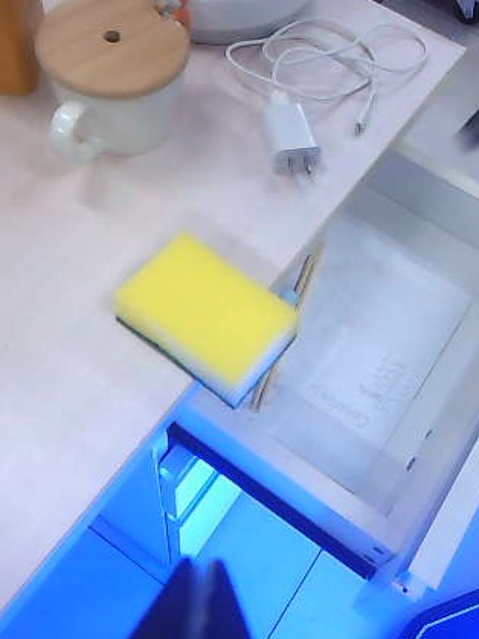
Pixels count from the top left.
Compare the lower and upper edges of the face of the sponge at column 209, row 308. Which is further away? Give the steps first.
Normal (right, down, forward): x=0.07, y=-0.46, z=-0.89
Result: the upper edge
